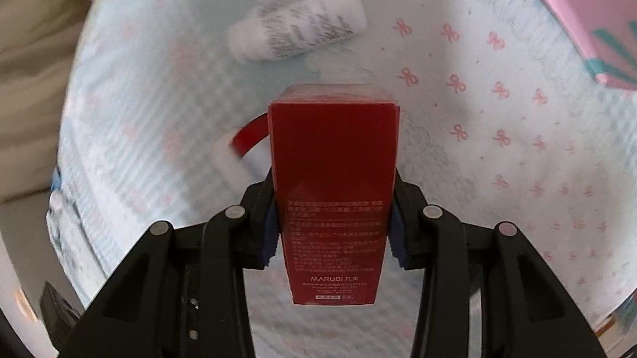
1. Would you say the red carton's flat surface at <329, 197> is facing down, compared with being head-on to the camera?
yes
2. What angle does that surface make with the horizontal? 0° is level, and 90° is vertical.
16°
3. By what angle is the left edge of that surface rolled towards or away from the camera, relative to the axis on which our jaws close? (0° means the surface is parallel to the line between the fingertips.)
0°
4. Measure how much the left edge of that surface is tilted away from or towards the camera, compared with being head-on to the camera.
1° away
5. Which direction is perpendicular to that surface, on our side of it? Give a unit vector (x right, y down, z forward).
[-0.05, 0.45, -0.89]
